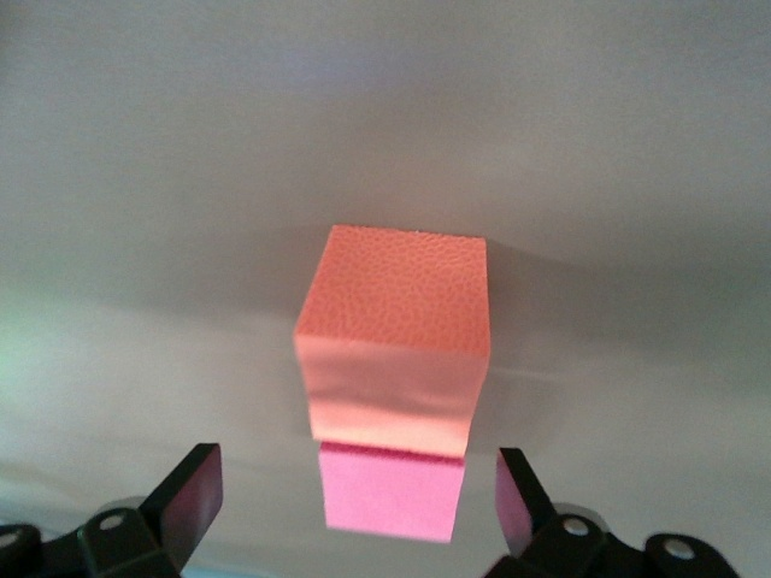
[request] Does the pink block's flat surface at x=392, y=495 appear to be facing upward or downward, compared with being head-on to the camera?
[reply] Down
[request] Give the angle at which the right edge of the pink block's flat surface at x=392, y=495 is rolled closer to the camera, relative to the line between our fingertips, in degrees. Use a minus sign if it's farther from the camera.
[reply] 6
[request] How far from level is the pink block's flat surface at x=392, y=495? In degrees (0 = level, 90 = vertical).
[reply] 10°
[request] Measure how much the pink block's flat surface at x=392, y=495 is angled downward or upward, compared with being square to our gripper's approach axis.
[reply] Down by 28°
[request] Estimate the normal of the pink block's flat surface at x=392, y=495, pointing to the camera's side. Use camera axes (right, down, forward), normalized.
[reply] (-0.10, 0.53, -0.84)
